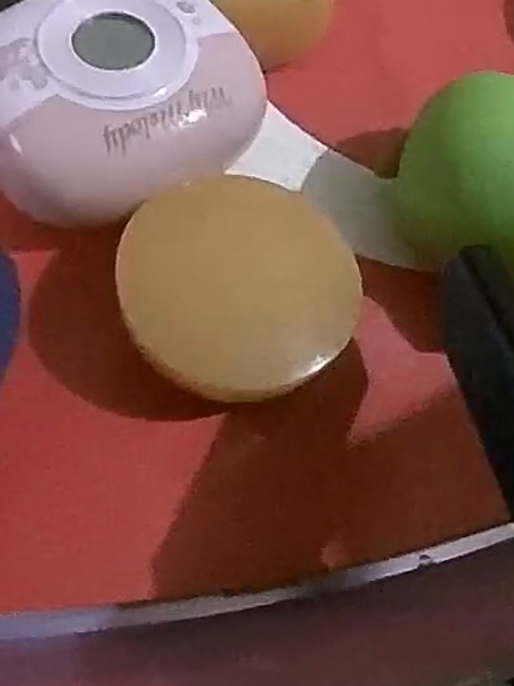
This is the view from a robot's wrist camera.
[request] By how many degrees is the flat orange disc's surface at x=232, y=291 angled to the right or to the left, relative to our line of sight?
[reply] to the right by 12°
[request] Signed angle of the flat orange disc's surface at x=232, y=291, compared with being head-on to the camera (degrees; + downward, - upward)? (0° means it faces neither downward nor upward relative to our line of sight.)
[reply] -20
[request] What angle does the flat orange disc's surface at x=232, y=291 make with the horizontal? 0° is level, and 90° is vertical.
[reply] 1°
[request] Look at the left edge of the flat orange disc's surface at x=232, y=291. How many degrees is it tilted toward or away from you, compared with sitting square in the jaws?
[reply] toward me by 10°
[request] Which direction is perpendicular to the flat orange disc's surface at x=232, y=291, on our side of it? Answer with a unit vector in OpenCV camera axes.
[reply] x=0.22, y=-0.28, z=-0.93
